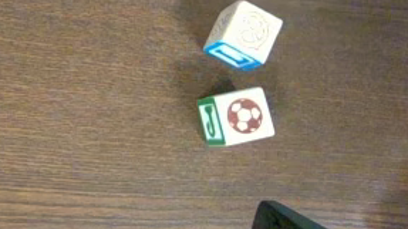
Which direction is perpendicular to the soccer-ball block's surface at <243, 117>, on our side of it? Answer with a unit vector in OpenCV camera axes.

(0.36, -0.06, -0.93)

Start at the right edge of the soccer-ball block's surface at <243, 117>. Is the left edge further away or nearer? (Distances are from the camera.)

Nearer

